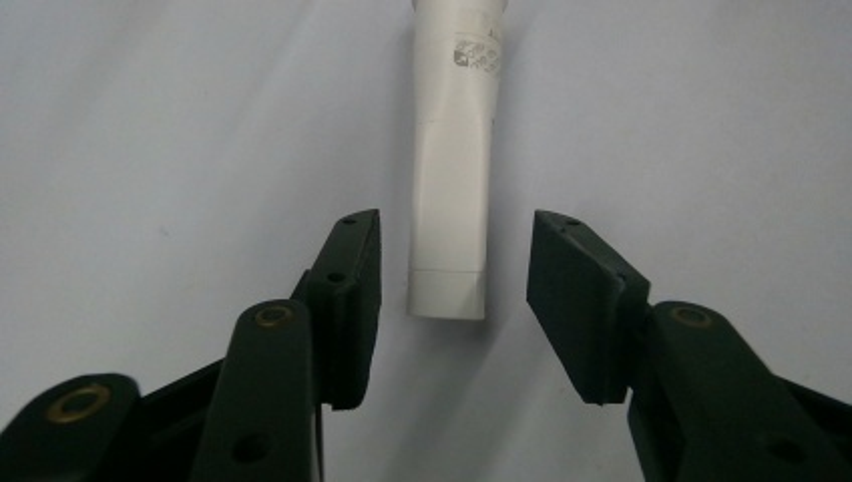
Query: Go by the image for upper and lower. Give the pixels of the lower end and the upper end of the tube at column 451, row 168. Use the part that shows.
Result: column 448, row 318 and column 455, row 0
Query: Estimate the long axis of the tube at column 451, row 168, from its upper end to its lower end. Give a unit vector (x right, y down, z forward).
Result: (-0.02, 1.00, 0.03)
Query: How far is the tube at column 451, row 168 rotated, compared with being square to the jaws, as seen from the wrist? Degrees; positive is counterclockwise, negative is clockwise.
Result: -1
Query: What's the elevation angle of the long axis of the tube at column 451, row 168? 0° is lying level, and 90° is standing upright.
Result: 6°.
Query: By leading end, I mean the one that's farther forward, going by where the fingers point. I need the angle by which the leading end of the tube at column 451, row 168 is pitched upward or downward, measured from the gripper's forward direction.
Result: 74° up.
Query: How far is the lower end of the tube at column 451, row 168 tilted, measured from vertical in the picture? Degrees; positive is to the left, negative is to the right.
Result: 1
